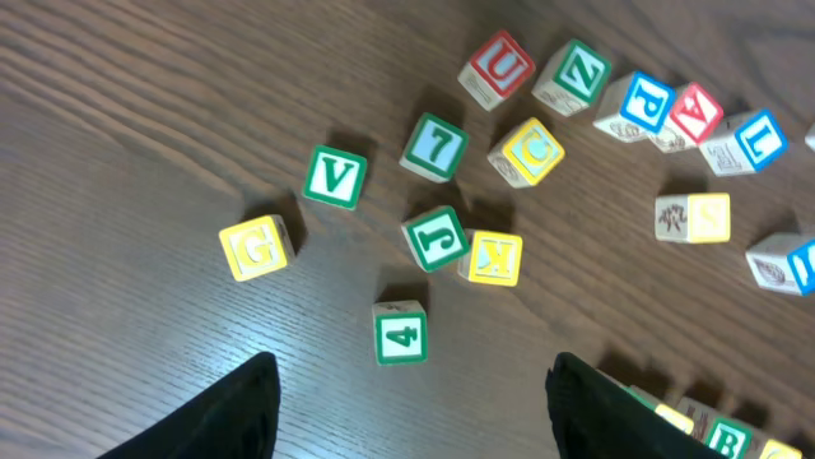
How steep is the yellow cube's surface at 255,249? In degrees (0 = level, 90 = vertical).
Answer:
1 degree.
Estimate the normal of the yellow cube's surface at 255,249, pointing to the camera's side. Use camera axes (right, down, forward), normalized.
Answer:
[0.13, 0.05, -0.99]
